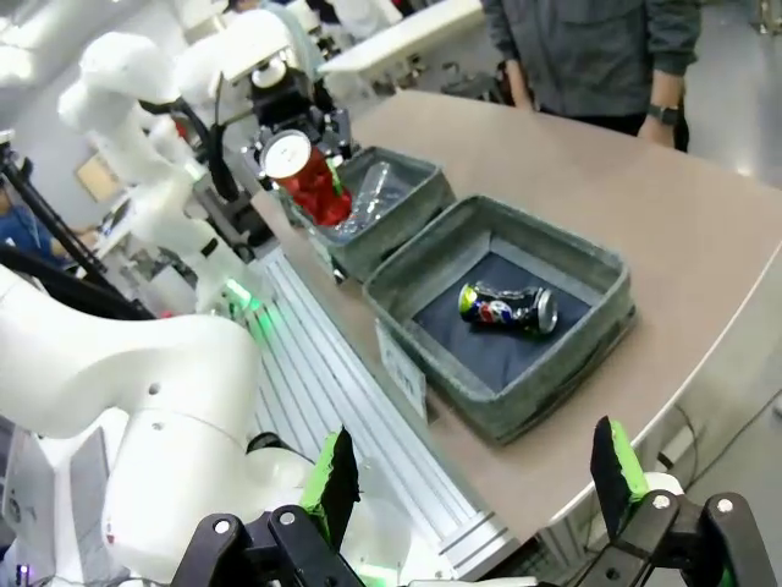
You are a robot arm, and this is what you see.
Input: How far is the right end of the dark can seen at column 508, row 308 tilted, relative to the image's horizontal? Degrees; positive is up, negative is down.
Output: -6
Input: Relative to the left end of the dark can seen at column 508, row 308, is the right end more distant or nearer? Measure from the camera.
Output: nearer
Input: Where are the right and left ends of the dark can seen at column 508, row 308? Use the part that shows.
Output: column 558, row 313 and column 459, row 303
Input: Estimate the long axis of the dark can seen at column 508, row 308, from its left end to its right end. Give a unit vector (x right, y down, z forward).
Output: x=0.79, y=0.08, z=-0.61
